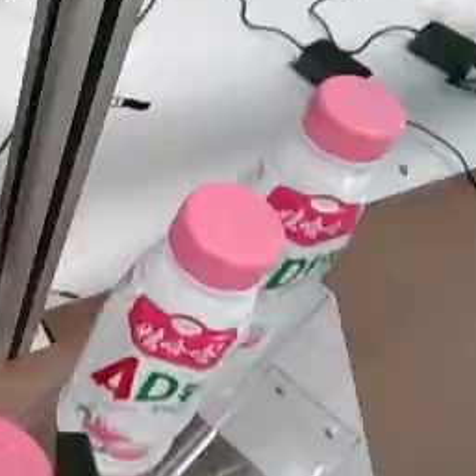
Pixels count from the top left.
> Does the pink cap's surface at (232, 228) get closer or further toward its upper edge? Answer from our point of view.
Further
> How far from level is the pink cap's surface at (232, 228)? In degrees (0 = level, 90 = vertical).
4°
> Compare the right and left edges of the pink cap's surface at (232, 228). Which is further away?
The right edge
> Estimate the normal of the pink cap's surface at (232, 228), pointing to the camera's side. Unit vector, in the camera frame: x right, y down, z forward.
(0.36, -0.54, -0.76)
